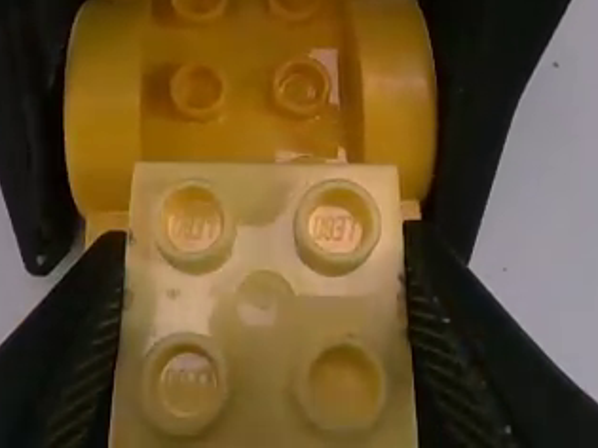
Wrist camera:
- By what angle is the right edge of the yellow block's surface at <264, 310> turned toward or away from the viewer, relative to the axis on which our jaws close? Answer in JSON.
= {"direction": "toward", "degrees": 1}
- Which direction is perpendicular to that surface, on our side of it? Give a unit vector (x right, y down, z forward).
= (0.03, -0.11, -0.99)
